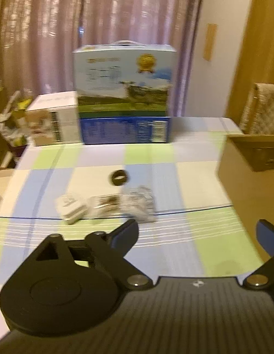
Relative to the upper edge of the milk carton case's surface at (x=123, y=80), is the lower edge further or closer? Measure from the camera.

Further

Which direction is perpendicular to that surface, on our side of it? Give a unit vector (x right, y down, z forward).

[0.02, 0.67, -0.74]

